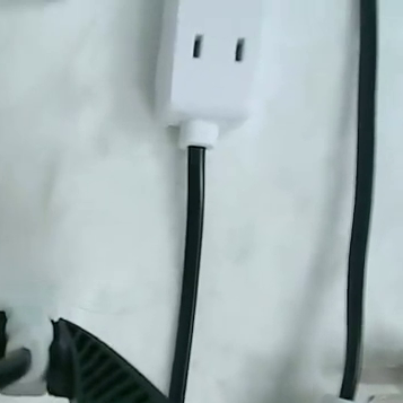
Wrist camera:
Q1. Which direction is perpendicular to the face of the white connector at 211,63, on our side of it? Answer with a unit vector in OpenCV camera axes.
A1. x=0.24, y=-0.08, z=-0.97

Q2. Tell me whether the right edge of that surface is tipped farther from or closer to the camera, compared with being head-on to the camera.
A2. farther from the camera

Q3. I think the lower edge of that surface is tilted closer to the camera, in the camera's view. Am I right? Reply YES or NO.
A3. YES

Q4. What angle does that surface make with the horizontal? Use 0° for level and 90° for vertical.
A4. 5 deg

